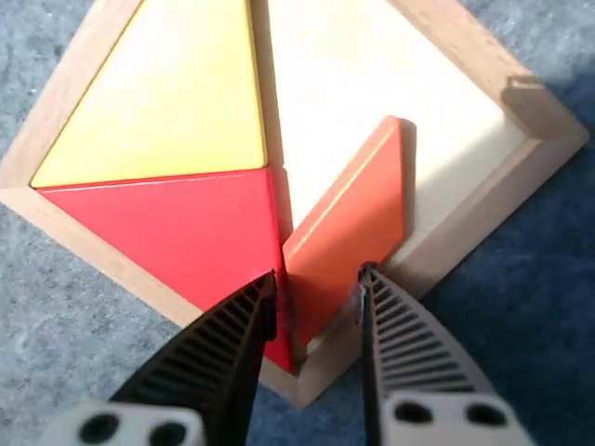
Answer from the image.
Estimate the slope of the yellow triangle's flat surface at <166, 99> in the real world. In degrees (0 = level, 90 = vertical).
1 degree
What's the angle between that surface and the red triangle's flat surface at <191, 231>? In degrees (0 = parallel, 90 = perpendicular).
3 degrees
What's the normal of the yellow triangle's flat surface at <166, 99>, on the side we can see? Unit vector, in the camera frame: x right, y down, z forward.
(-0.06, 0.29, -0.96)
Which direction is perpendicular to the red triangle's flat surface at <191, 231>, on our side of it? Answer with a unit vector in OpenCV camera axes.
(-0.05, 0.33, -0.94)
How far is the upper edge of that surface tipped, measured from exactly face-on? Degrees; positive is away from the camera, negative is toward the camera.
-21
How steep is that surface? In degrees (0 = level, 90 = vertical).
1 degree
